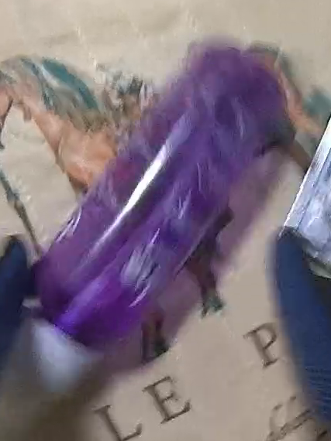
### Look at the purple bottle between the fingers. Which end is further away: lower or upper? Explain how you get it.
Ends: lower x=56, y=330; upper x=260, y=58
Axis, upper to lower (right, down, forward): x=-0.57, y=0.78, z=-0.25
Result: The upper end

